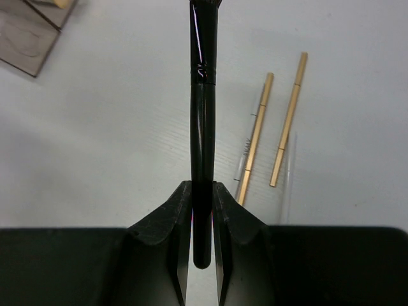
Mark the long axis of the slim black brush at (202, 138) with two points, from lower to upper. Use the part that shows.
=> (202, 268) and (203, 0)
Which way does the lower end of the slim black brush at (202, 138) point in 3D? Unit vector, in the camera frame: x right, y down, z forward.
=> (0.00, 1.00, 0.05)
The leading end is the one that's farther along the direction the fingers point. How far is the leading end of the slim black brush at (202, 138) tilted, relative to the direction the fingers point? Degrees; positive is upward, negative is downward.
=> 44
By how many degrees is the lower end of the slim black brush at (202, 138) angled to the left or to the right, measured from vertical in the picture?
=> 0 degrees
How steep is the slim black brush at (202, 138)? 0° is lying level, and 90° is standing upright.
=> 13 degrees
